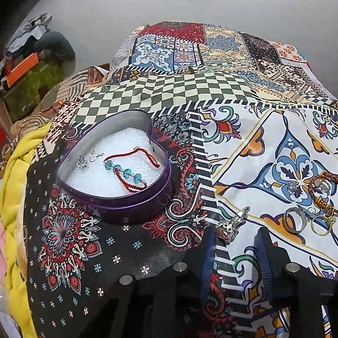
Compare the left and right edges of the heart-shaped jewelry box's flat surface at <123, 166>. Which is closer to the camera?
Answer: the right edge
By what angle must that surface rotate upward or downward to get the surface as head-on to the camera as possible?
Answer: turn it 44 degrees downward
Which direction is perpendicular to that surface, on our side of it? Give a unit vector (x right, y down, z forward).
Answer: x=-0.13, y=-0.65, z=-0.75
